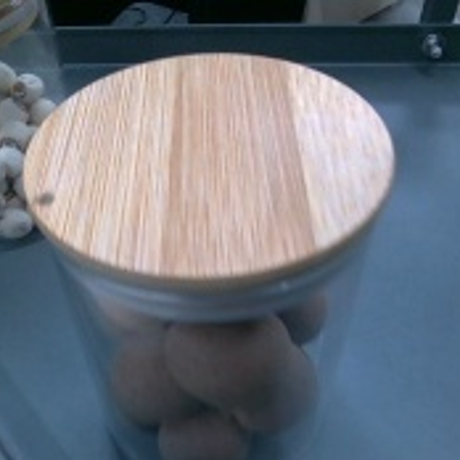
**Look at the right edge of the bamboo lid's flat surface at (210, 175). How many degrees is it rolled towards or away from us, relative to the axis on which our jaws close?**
4 deg towards

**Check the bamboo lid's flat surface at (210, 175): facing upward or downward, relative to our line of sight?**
up

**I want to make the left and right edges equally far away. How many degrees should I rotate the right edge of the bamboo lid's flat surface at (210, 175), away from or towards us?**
turn it 3 deg away from us

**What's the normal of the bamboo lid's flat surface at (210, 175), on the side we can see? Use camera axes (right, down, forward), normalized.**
[-0.01, -0.73, -0.68]

